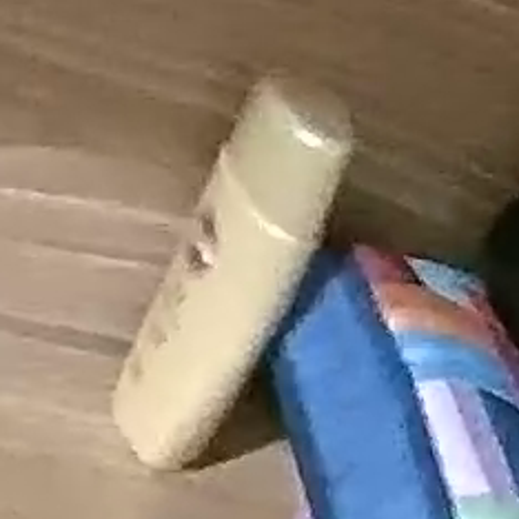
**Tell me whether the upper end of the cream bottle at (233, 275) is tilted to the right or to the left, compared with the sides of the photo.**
right

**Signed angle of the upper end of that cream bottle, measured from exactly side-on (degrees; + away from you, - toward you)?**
-29

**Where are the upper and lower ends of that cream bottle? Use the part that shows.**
(314, 84) and (140, 460)

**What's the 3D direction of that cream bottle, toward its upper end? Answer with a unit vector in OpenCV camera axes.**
[0.40, -0.80, -0.46]

